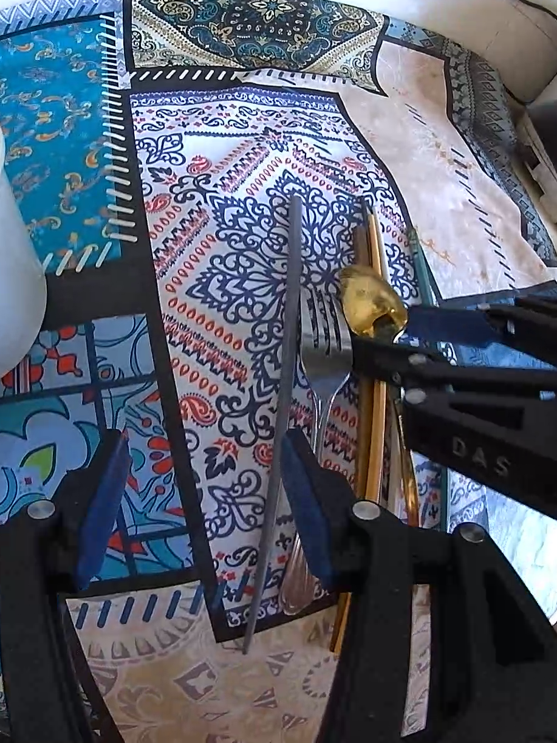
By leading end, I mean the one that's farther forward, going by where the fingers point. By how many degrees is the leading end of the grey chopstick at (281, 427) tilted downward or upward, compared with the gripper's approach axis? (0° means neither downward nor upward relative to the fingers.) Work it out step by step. Ends: upper (296, 194); lower (244, 653)
Axis, lower to upper (right, down, forward): (0.09, -0.95, 0.29)
Fingers: (-0.20, -0.33, 0.92)
Result: upward by 55 degrees
